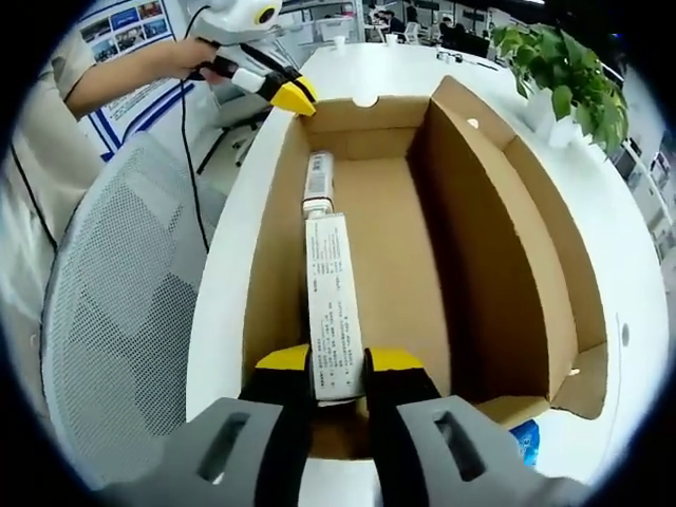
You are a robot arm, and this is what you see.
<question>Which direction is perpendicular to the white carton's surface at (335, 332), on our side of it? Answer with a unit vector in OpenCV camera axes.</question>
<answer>[-0.01, -0.52, -0.85]</answer>
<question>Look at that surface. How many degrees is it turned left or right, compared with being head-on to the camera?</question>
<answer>1 degree left</answer>
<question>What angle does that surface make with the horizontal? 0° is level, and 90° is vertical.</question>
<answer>7 degrees</answer>
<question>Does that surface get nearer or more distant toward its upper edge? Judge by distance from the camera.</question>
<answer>More distant</answer>
